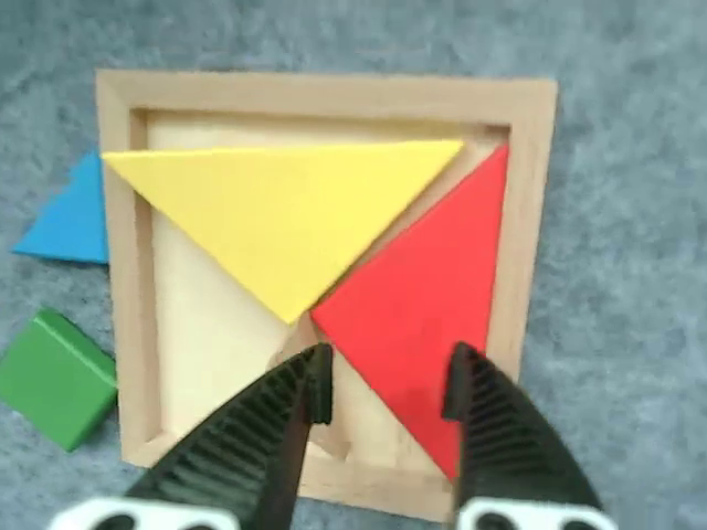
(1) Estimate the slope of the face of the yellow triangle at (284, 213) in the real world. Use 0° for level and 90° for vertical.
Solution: 3 deg
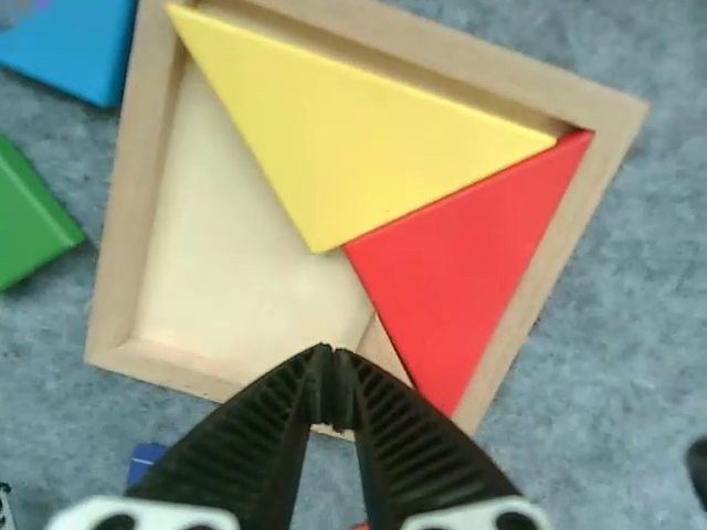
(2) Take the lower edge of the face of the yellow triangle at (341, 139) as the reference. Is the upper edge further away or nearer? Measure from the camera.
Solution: nearer
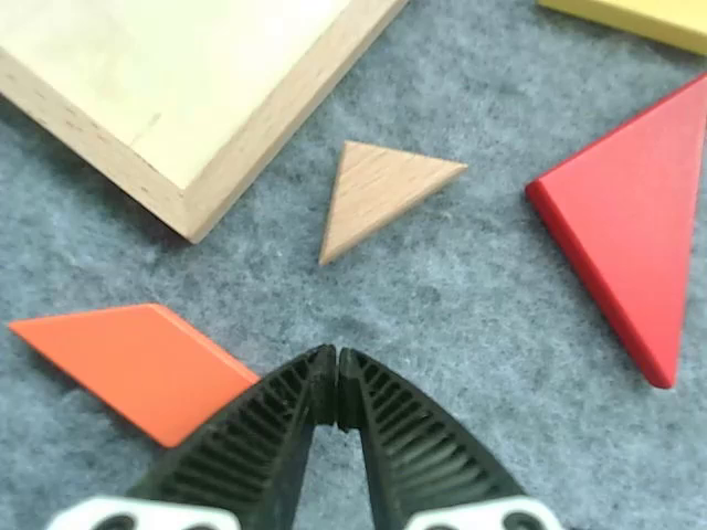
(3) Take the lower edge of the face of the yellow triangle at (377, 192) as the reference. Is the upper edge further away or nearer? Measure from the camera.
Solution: further away
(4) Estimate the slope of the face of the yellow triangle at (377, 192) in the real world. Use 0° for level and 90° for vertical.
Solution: 2 deg
